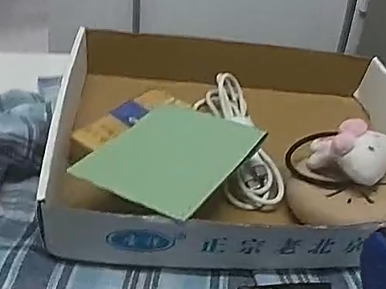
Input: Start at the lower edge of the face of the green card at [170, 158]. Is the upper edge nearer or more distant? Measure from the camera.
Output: More distant
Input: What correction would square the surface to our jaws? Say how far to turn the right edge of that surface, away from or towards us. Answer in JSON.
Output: {"turn": "none", "degrees": 0}
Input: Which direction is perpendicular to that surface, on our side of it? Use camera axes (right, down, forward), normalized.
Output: (0.05, -0.85, -0.53)
